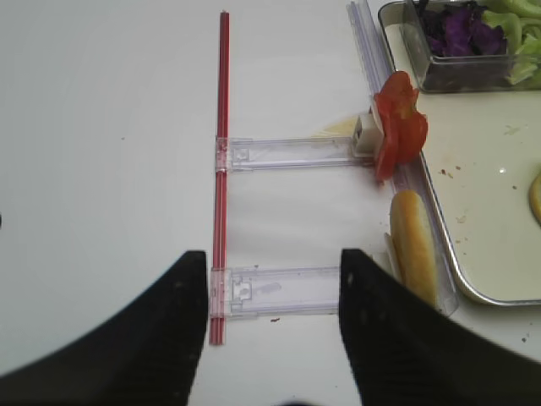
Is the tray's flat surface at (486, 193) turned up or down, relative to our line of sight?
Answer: up
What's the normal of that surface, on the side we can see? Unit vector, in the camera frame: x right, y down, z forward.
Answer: [-0.01, -0.50, -0.86]
